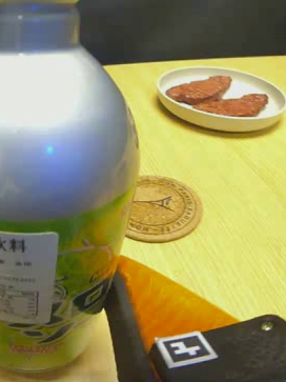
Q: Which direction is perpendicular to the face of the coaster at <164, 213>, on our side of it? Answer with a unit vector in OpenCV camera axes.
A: (0.12, -0.73, -0.68)
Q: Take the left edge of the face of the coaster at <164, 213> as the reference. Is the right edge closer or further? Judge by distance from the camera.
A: further
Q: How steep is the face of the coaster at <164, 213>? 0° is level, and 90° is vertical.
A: 2 degrees
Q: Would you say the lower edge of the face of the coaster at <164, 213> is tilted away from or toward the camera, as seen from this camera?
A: toward
